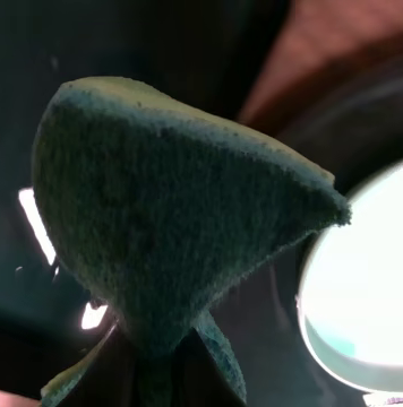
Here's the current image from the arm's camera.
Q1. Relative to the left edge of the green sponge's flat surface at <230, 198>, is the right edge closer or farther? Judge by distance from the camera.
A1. Farther.

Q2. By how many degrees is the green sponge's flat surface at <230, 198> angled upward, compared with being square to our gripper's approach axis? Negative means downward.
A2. 7

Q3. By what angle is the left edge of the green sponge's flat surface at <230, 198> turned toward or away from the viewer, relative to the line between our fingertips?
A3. Toward by 5°.

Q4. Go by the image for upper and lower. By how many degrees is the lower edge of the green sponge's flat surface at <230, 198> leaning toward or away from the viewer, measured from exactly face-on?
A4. Away by 19°.

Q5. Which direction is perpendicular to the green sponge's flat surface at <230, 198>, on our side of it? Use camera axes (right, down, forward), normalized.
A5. (0.20, 0.32, -0.92)

